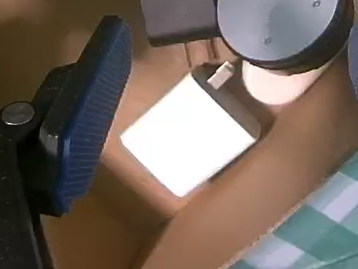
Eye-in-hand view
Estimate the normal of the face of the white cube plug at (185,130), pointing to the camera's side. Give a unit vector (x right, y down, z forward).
(-0.33, 0.26, -0.91)
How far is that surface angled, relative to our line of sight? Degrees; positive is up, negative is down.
-15
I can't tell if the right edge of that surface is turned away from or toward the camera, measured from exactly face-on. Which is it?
toward the camera
